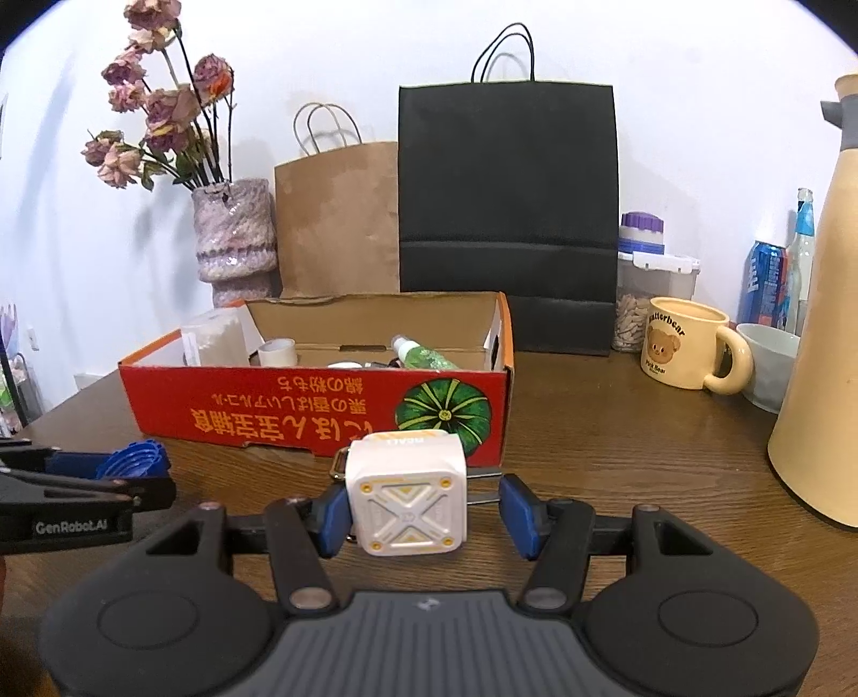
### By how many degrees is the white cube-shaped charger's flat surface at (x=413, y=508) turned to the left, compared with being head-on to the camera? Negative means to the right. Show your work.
Normal (right, down, forward): x=0.09, y=0.19, z=-0.98
Result: -3

